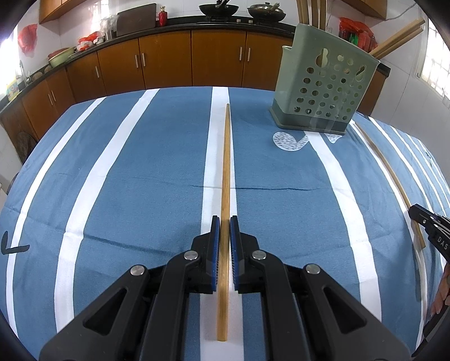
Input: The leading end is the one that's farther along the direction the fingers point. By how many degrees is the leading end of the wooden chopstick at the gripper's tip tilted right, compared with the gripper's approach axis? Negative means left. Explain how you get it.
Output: Ends: upper 227,103; lower 221,341
Axis, lower to upper (right, down, forward): x=0.02, y=-0.79, z=0.61
Fingers: x=-0.01, y=-0.28, z=0.96
Result: 2
